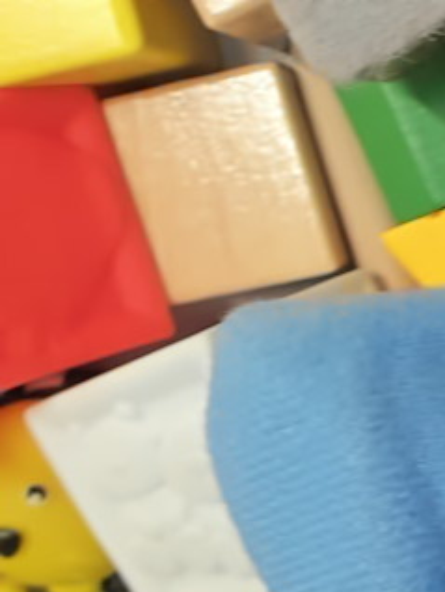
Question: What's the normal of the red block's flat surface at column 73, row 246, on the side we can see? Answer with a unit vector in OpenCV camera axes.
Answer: x=0.60, y=-0.06, z=-0.80

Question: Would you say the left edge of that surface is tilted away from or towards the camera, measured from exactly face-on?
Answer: towards

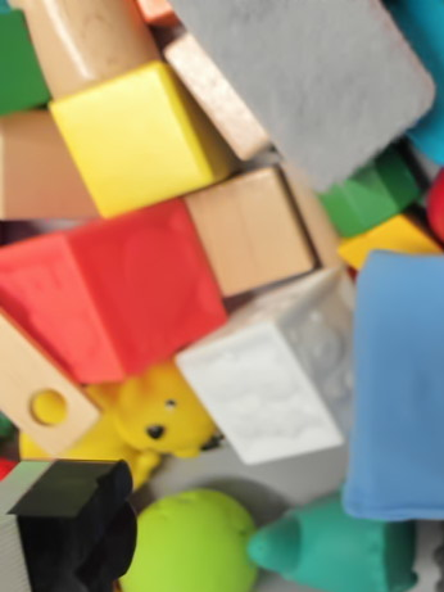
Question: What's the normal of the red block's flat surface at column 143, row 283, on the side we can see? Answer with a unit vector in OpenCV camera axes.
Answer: x=0.65, y=-0.07, z=-0.76

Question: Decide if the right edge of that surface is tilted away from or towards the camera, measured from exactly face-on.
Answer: away

